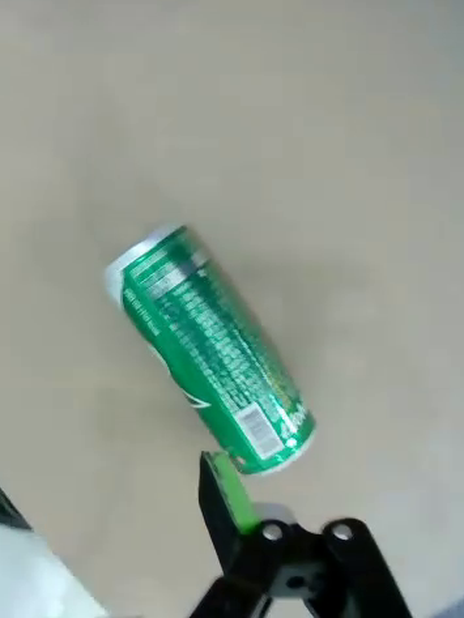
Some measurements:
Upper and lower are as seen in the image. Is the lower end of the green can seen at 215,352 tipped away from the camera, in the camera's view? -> Yes.
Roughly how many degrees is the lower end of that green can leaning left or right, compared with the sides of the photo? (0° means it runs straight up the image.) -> Right by 33 degrees.
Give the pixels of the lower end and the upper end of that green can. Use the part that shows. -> 285,465 and 140,241
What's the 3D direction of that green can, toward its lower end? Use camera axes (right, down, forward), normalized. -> x=0.54, y=0.82, z=0.18
